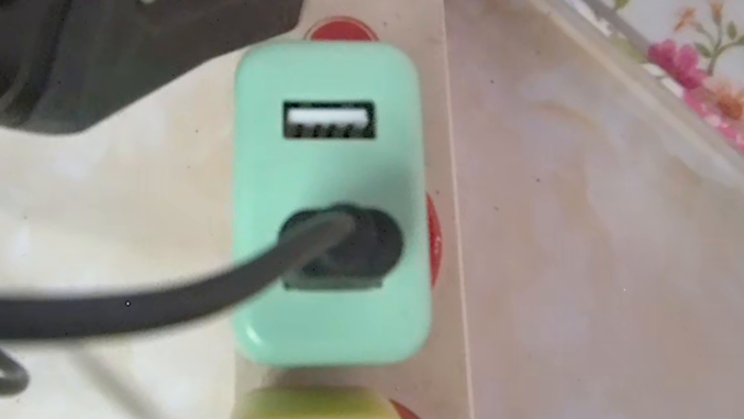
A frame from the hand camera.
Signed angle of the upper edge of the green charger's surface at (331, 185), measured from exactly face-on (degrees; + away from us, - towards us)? 6
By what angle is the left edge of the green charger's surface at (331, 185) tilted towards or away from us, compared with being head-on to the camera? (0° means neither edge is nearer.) Towards us by 6 degrees
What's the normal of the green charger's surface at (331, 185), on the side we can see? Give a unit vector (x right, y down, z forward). [0.16, -0.08, -0.98]
